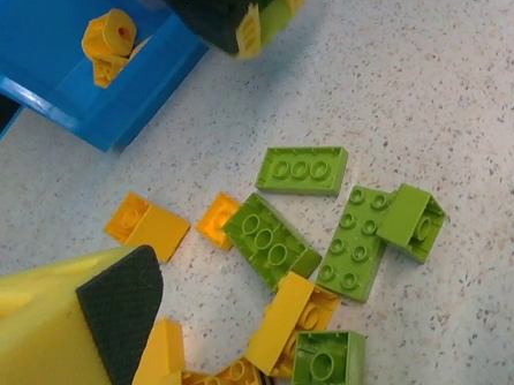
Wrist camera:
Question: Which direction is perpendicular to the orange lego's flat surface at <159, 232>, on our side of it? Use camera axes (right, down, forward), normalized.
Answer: [0.66, 0.27, -0.70]

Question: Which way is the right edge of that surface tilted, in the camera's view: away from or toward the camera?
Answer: Away

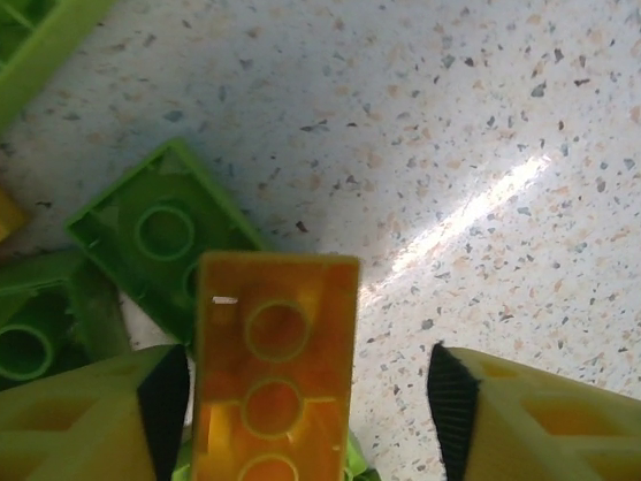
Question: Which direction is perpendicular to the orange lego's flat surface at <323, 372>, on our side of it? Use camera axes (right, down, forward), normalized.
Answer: [0.23, 0.14, -0.96]

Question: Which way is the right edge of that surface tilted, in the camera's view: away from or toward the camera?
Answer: Away

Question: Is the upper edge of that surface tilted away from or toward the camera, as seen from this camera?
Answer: Toward

